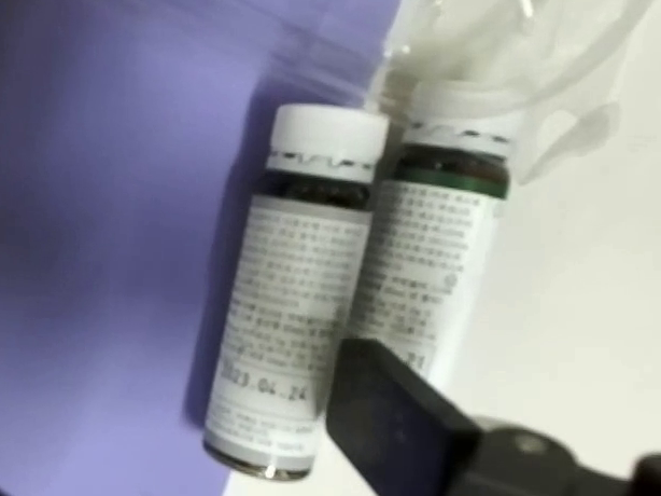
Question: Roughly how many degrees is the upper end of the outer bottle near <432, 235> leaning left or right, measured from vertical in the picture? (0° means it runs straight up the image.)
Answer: 15° right.

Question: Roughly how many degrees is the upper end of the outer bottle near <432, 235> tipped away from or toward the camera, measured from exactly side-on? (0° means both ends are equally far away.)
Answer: 4° away from the camera.

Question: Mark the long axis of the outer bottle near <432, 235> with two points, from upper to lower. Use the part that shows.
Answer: <472, 83> and <395, 378>

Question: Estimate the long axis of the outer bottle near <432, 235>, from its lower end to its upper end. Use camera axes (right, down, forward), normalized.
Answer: x=0.22, y=-0.98, z=0.03

